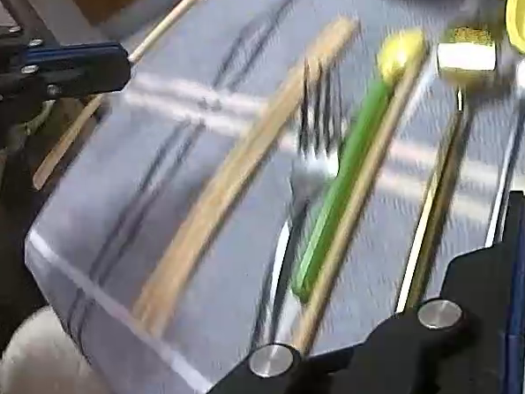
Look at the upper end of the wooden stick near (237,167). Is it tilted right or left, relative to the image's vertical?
Right.
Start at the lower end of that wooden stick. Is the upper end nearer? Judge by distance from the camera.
No.
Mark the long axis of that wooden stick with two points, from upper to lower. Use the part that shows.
(348,16) and (143,326)
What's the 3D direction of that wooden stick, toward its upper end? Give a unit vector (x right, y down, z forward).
x=0.55, y=-0.82, z=0.17
